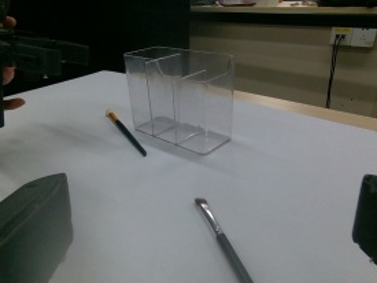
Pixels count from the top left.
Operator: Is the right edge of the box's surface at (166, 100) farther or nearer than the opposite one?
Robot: nearer
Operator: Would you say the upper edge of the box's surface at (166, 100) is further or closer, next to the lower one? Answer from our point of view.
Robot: closer
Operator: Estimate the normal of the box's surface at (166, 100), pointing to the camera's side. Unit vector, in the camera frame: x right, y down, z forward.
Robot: (-0.66, 0.38, -0.65)
